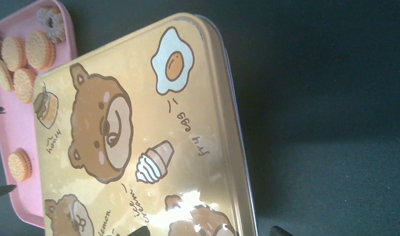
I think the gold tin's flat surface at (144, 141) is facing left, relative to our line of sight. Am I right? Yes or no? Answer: Yes
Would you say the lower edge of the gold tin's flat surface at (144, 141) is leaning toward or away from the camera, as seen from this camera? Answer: Away from the camera
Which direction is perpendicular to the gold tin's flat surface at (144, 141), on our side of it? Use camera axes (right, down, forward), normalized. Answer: [-0.47, 0.08, -0.88]
